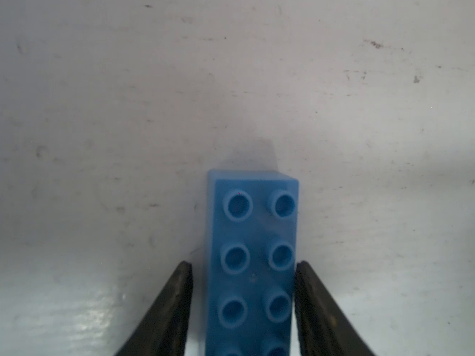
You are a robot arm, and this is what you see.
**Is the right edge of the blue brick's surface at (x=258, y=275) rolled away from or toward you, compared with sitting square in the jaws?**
away from me

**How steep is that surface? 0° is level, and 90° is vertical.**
2 degrees

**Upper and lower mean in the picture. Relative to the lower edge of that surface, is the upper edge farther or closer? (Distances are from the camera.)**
closer

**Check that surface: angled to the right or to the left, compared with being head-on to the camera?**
to the right

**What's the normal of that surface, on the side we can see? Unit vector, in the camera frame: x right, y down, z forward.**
[0.19, 0.16, -0.97]

